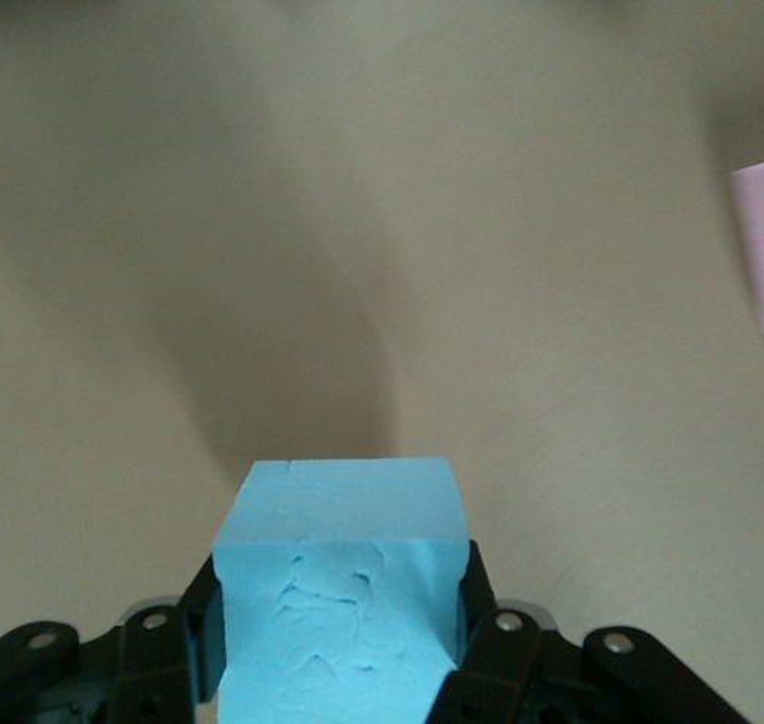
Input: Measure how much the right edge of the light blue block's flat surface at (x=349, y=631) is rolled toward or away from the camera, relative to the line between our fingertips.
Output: 2° away from the camera
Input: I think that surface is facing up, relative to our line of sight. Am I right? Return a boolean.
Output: False
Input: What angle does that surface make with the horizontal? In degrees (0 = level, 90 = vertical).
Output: 6°
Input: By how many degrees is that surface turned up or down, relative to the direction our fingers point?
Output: 1° down
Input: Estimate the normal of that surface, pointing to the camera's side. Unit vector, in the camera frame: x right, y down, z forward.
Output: x=0.03, y=0.10, z=-0.99
